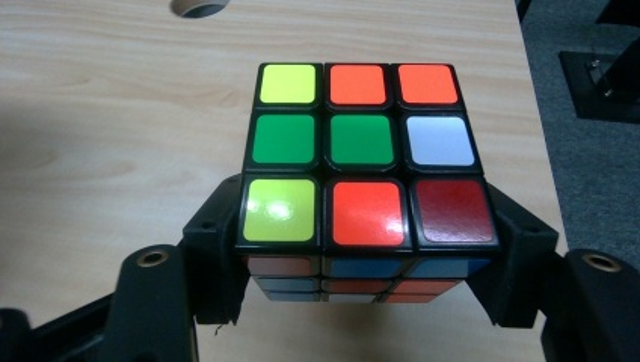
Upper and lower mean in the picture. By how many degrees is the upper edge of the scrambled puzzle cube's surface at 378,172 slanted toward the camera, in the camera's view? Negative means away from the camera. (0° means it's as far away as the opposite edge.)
-30
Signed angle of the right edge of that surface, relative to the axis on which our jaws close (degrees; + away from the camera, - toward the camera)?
0
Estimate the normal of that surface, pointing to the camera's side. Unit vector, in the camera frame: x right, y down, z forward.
(0.01, -0.47, -0.88)
